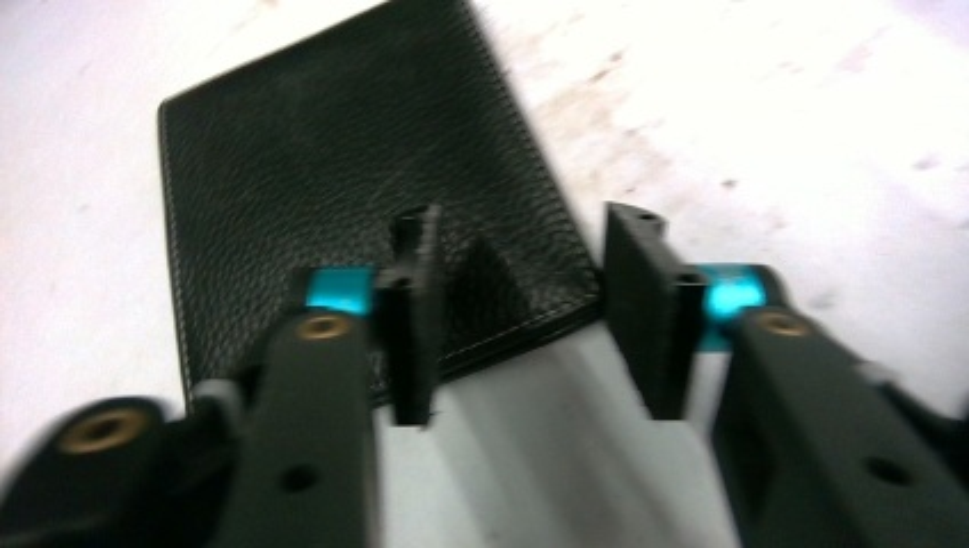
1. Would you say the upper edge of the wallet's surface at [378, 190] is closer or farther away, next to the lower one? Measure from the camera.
farther away
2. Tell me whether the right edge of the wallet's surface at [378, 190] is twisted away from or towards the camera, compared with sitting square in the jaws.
towards
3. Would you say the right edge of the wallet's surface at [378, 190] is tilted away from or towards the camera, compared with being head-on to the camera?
towards
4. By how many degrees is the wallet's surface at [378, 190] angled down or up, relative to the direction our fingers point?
37 deg up
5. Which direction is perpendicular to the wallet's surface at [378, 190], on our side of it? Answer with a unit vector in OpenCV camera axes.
(-0.22, -0.32, -0.92)
